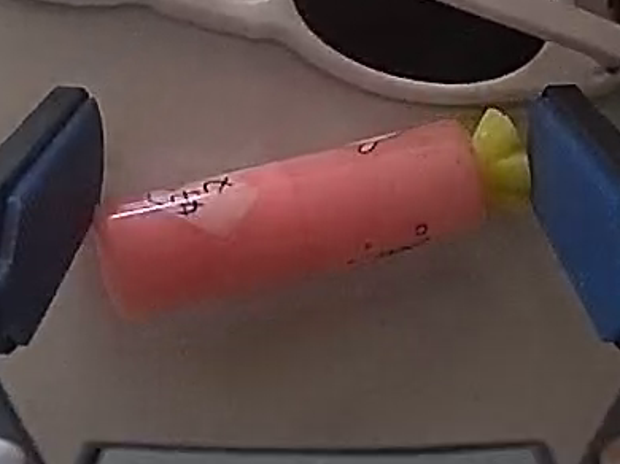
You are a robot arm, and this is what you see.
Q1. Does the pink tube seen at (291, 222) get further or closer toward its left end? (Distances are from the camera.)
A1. Closer.

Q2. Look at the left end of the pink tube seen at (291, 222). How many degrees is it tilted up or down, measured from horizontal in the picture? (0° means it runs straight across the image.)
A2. Down by 15 degrees.

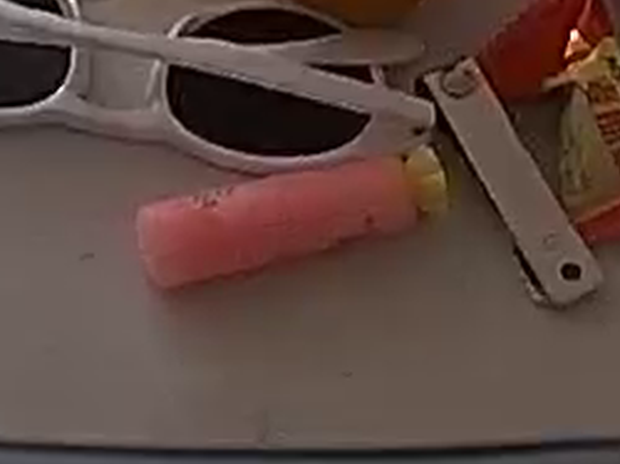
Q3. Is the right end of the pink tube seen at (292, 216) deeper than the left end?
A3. Yes.

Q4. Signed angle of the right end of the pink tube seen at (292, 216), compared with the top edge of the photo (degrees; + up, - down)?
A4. 14

